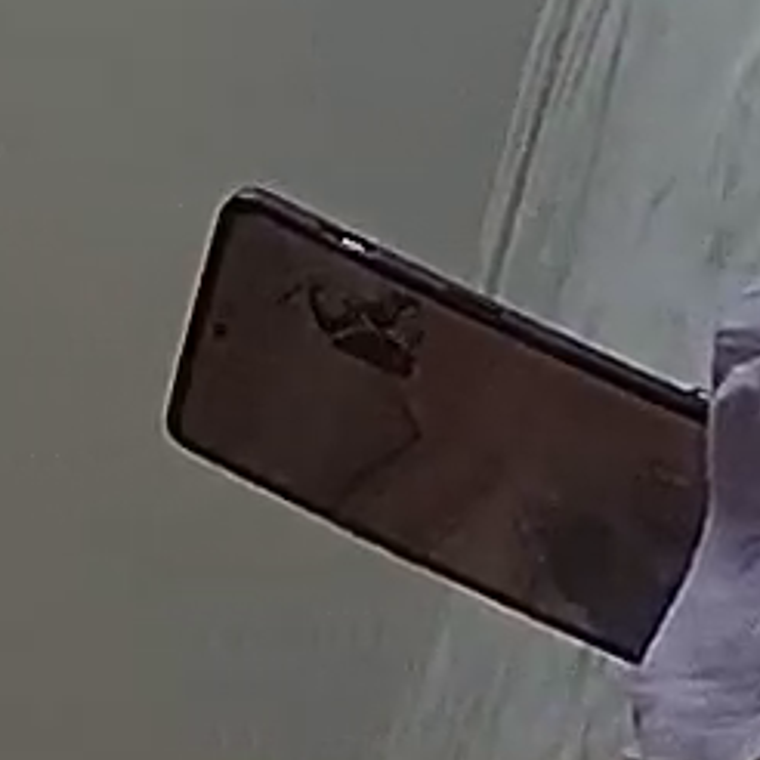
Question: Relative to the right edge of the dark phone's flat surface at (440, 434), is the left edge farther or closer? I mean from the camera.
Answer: farther

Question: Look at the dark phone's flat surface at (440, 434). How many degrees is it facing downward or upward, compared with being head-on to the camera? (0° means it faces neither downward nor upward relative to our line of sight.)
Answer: downward by 26 deg

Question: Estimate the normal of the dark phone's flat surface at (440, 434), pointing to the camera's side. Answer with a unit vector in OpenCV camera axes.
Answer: (-0.35, 0.39, -0.85)

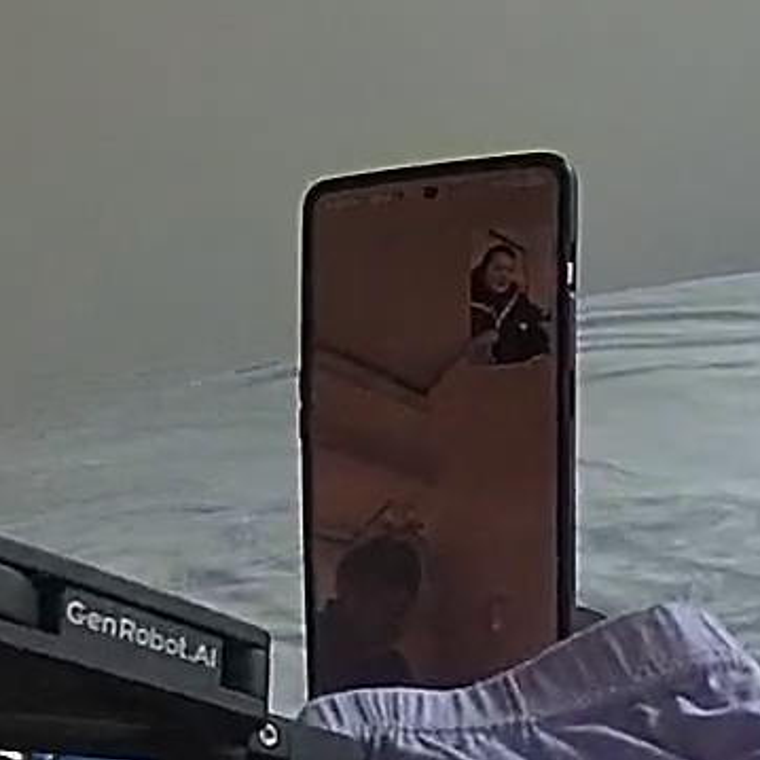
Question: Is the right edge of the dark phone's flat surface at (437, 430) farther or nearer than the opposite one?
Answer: nearer

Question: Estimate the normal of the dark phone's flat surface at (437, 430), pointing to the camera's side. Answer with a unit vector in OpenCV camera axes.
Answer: (-0.40, -0.10, -0.91)

